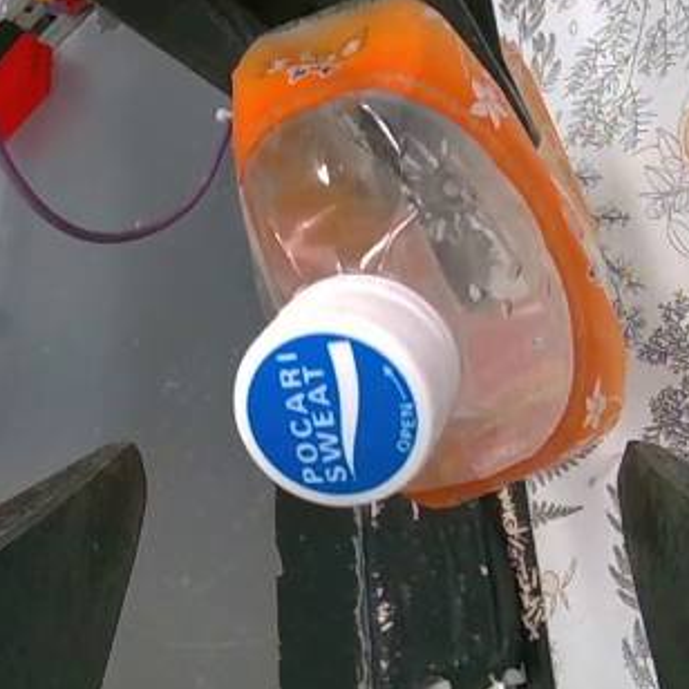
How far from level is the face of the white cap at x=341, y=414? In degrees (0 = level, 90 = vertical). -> 48 degrees.
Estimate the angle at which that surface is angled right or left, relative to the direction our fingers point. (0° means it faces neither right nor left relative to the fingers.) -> Left by 13 degrees.
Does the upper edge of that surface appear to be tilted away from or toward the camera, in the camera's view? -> Toward the camera.
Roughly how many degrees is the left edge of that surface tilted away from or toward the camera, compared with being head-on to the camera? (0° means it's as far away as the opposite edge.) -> Away from the camera by 16 degrees.
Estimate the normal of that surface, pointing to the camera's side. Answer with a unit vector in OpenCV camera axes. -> x=-0.25, y=0.32, z=-0.91
